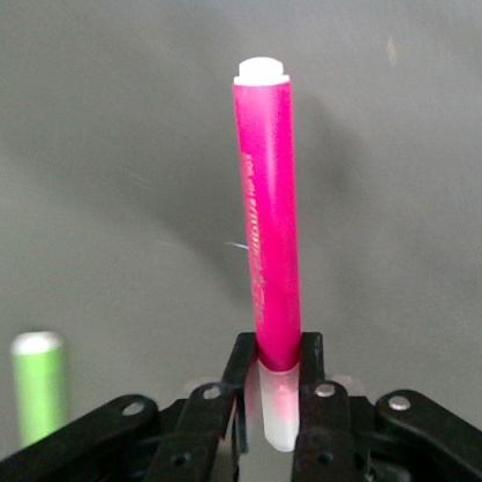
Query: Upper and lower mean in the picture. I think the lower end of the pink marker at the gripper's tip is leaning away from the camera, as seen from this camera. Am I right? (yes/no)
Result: Yes
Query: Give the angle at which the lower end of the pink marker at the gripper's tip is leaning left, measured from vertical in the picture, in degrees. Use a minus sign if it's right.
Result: -3
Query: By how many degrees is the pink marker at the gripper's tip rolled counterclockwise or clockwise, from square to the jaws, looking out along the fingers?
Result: 0 deg
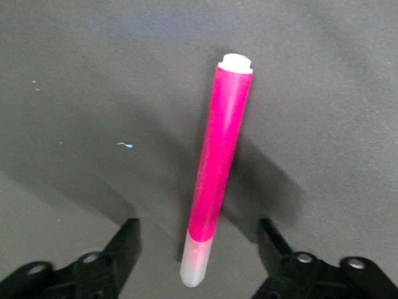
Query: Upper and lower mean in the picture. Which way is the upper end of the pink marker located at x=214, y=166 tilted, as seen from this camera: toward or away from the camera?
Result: Toward the camera
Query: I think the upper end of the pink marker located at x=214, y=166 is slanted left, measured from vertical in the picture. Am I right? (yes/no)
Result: No
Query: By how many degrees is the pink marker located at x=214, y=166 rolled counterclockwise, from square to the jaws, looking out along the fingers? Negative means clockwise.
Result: -12
